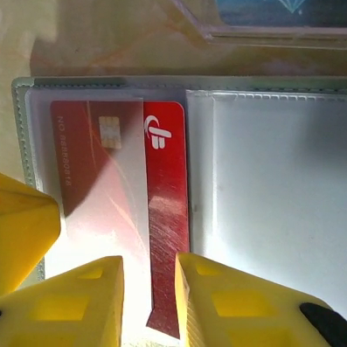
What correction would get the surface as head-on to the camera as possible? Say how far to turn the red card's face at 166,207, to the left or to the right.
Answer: Turn it 31° right
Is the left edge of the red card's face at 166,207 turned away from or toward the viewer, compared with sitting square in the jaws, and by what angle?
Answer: 32° away
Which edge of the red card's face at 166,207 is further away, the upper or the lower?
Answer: Lower
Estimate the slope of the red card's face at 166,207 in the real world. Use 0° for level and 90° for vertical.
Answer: 1°
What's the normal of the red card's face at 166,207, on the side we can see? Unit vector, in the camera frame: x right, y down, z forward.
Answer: [-0.46, 0.31, -0.83]
